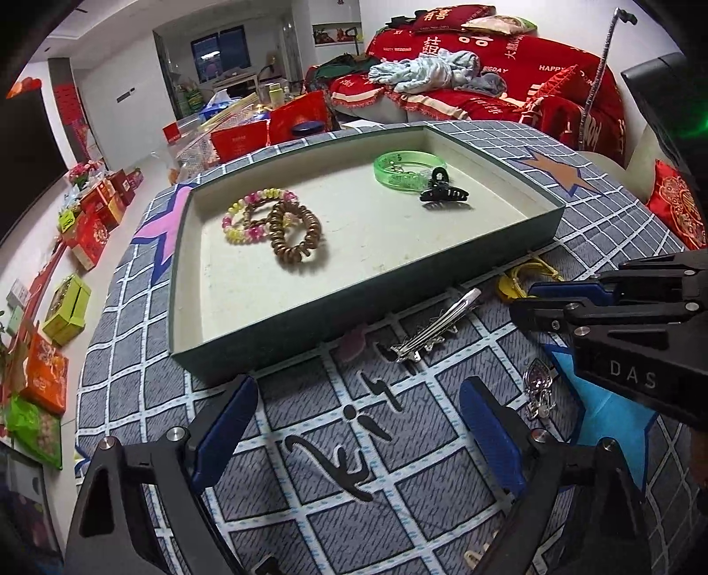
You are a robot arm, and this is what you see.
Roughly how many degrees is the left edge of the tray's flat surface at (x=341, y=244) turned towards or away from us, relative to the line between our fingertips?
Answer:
away from us by 6°
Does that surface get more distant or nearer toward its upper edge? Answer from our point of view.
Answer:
more distant
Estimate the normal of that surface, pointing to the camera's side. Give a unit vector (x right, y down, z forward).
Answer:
x=-0.09, y=-0.64, z=-0.77
